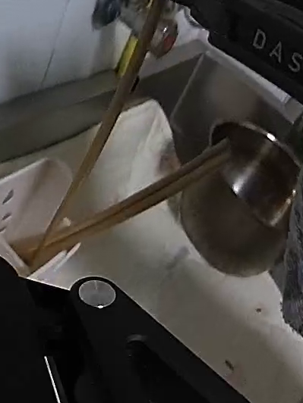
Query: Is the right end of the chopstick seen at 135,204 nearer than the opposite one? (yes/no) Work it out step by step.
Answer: Ends: right 230,147; left 33,253
Axis, left to right (right, down, forward): [0.88, -0.43, -0.18]
Result: yes
